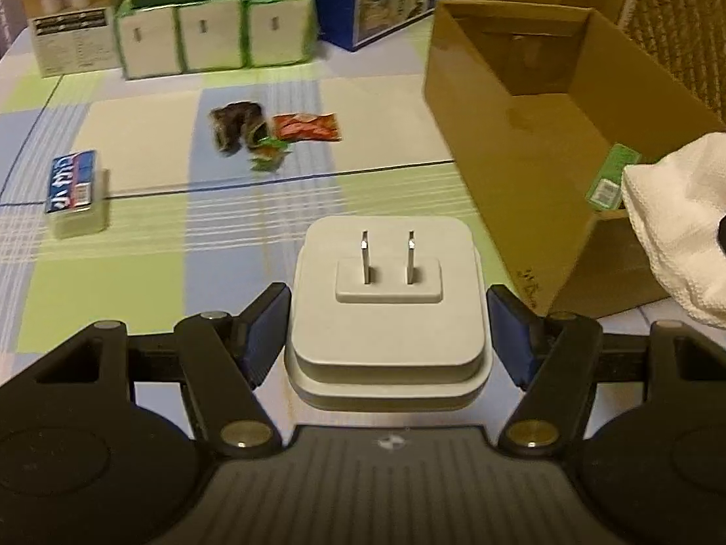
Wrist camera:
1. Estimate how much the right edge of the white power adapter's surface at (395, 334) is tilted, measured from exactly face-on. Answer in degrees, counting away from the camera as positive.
0
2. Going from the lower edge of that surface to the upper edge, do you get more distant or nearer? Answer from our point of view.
more distant
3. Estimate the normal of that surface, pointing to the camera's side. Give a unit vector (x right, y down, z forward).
[-0.04, -0.58, -0.81]
